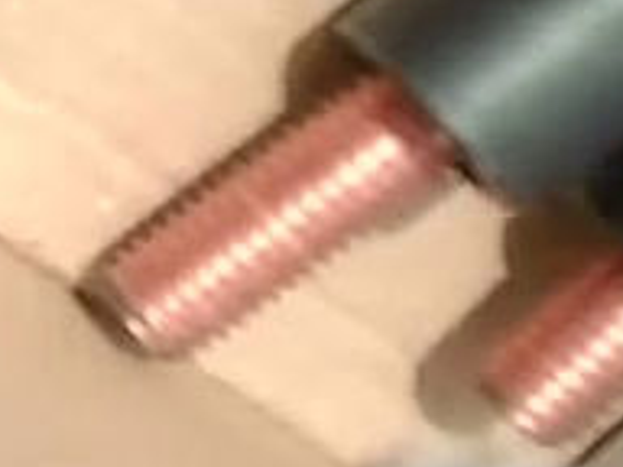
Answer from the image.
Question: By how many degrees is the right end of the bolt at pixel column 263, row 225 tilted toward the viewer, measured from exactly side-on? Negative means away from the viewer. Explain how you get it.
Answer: Ends: right column 428, row 115; left column 108, row 328
Axis, left to right (right, down, forward): x=0.81, y=-0.58, z=-0.02
Result: 2

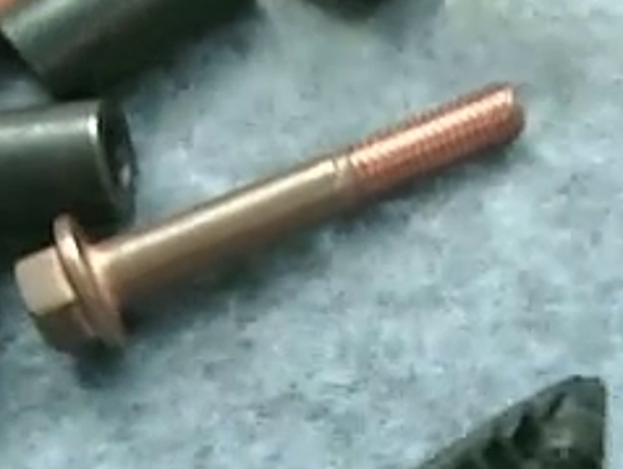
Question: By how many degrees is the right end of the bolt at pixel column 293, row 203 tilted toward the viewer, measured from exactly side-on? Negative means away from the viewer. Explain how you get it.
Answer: Ends: right column 522, row 105; left column 31, row 315
Axis, left to right (right, down, forward): x=0.91, y=-0.42, z=0.04
Result: -2

